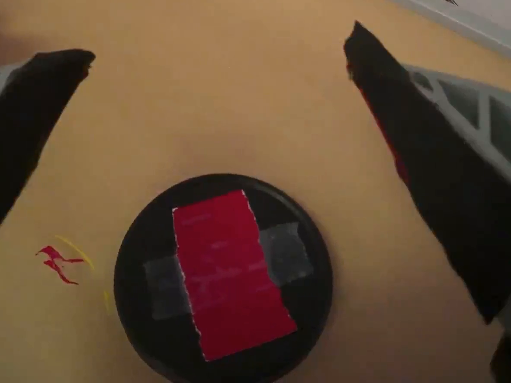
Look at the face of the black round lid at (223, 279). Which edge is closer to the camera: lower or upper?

Lower.

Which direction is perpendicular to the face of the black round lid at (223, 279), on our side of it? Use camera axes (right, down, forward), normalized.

(0.03, -0.44, -0.90)

